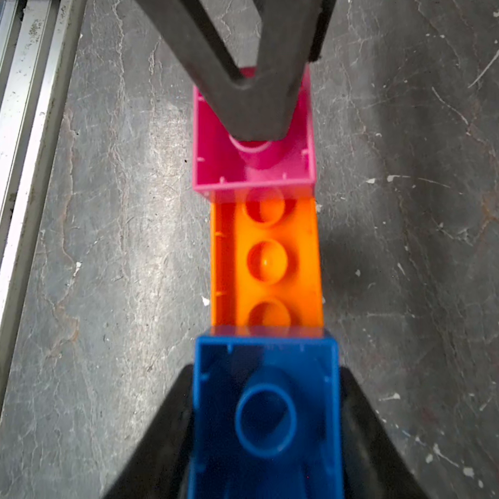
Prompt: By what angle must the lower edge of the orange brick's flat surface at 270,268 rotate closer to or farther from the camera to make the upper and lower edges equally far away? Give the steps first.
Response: Normal (right, down, forward): (-0.17, -0.04, -0.98)
Result: 0°

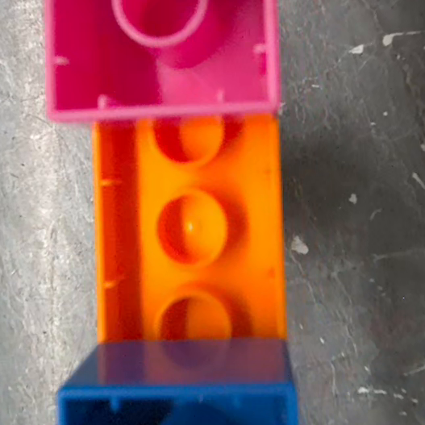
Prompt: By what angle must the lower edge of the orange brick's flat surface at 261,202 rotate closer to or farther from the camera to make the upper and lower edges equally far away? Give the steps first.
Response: Normal (right, down, forward): (-0.19, 0.11, -0.97)
Result: turn it closer to the camera by 6°

